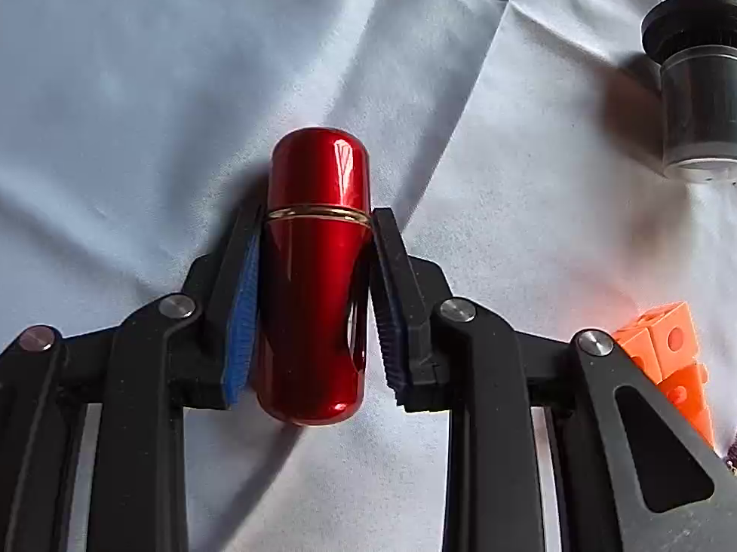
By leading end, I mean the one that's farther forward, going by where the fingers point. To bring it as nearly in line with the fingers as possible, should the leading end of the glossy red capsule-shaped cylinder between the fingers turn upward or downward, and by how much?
Turn it down by 53°
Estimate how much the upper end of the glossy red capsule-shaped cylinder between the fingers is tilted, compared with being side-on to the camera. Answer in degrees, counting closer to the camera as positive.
0
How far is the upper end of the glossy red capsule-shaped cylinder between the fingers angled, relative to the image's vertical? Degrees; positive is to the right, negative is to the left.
3
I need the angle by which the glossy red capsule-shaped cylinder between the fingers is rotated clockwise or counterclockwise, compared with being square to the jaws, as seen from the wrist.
CW by 3°
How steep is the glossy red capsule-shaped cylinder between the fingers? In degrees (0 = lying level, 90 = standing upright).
5°
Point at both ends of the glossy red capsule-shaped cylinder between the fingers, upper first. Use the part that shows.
(322, 127) and (308, 425)
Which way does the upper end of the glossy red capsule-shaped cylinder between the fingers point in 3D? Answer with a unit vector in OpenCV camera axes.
[0.03, -1.00, 0.00]
